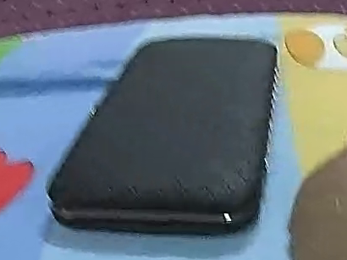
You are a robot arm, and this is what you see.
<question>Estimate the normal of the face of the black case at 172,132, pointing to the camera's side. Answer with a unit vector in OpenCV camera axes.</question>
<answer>x=-0.07, y=-0.85, z=-0.53</answer>
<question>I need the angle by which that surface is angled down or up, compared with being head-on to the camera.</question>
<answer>58° up</answer>
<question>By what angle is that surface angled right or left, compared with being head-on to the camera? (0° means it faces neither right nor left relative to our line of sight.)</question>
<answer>8° left</answer>
